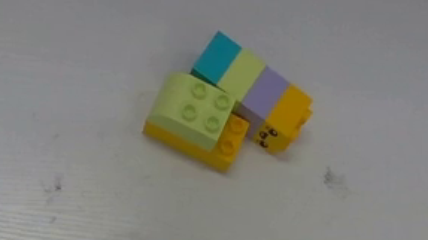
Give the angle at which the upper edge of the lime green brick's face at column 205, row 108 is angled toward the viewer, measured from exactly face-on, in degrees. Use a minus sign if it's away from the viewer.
-25

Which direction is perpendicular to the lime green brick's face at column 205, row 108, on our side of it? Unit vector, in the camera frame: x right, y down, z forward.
x=0.21, y=-0.40, z=-0.89

